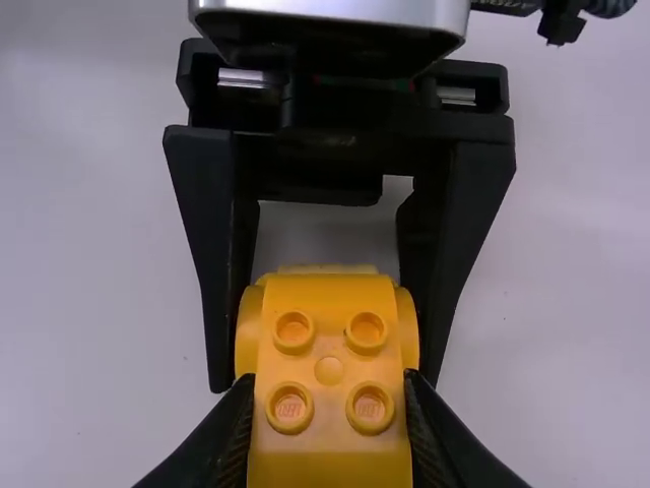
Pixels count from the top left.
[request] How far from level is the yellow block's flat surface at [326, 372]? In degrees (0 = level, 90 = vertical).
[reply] 3°.
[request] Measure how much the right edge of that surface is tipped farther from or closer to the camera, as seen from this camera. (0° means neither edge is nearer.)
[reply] 0°.
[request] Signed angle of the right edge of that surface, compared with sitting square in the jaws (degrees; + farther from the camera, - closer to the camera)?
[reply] 1
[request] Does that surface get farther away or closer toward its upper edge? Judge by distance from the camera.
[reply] Farther away.
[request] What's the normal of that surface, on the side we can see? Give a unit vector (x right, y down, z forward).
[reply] (0.00, -0.52, -0.85)
